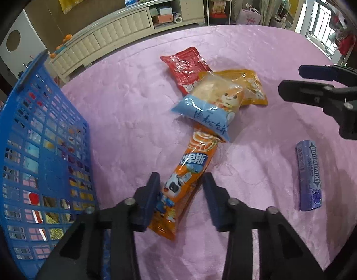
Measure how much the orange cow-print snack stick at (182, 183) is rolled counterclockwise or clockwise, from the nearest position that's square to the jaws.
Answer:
clockwise by 30°
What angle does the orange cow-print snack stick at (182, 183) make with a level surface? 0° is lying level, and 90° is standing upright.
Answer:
7°
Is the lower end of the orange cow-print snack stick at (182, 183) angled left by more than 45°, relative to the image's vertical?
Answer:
nope
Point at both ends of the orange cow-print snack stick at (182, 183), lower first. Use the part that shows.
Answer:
(155, 232) and (208, 132)
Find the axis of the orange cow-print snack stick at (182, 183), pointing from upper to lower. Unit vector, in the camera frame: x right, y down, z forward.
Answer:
(-0.46, 0.87, -0.17)
